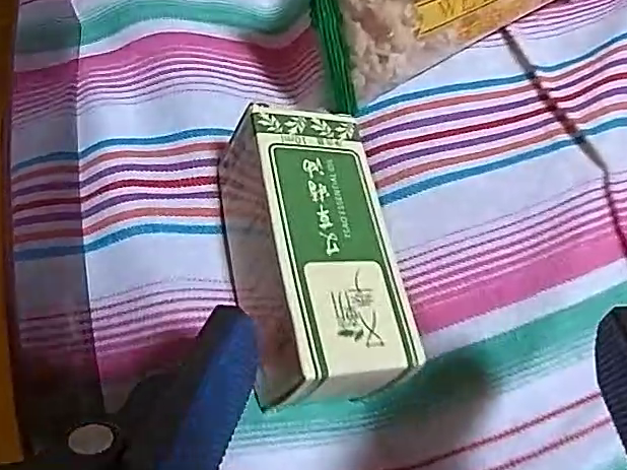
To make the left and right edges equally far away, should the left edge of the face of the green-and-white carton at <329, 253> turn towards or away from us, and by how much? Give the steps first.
Normal (right, down, forward): (0.32, -0.42, -0.85)
Result: turn it 22° away from us

